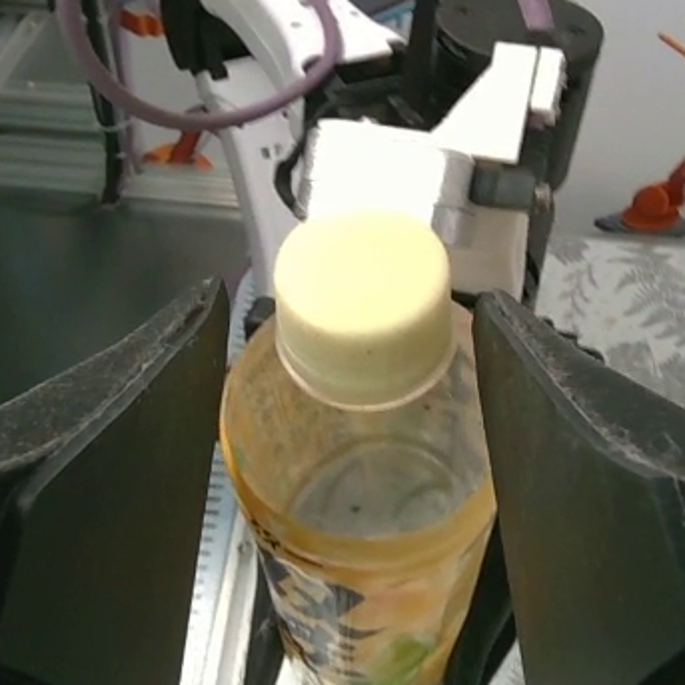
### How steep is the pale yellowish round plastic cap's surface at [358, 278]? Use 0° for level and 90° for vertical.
5°

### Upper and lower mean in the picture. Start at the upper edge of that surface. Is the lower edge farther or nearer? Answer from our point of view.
Nearer

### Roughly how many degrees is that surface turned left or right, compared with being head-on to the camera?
2° left

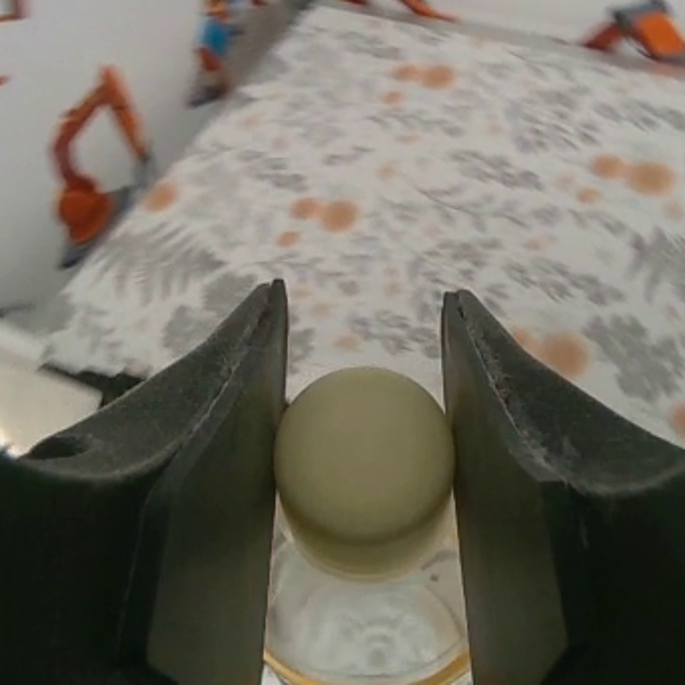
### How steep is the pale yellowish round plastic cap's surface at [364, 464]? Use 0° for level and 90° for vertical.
14°

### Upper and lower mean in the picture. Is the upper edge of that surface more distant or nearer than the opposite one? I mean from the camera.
More distant

